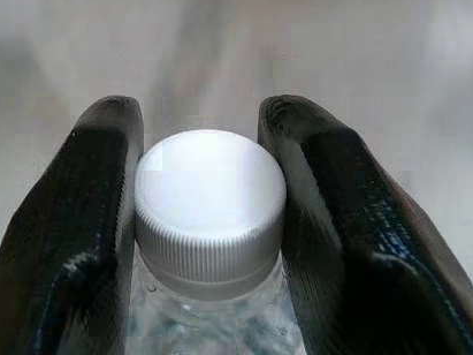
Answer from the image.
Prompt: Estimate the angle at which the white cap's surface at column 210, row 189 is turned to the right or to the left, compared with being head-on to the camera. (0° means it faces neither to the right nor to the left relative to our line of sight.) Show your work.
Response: Normal (right, down, forward): x=-0.01, y=-0.68, z=-0.73
Result: to the left by 3 degrees

